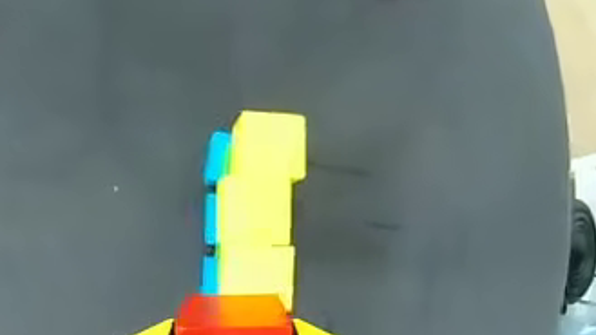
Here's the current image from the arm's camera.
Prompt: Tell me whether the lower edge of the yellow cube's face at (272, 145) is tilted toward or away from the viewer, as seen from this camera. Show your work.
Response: Normal (right, down, forward): x=0.31, y=-0.16, z=-0.94
Result: Toward.

